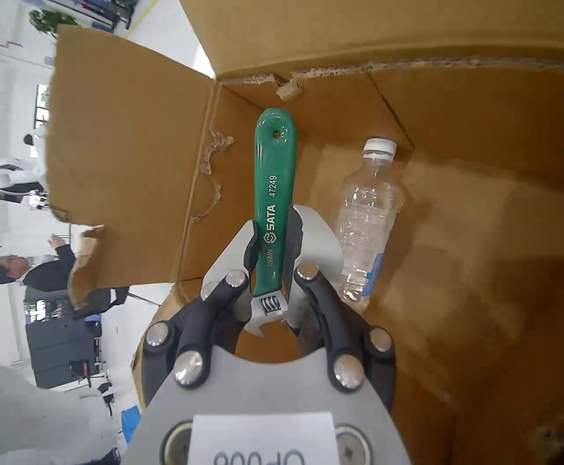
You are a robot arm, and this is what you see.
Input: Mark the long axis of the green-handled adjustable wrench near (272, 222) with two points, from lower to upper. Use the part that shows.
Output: (267, 335) and (277, 108)
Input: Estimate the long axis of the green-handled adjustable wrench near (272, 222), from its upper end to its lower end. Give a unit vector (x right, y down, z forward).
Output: [-0.06, 0.91, 0.40]
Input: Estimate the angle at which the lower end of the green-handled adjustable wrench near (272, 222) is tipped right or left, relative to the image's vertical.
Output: left by 2 degrees
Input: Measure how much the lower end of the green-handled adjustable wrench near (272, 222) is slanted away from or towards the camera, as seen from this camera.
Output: away by 28 degrees
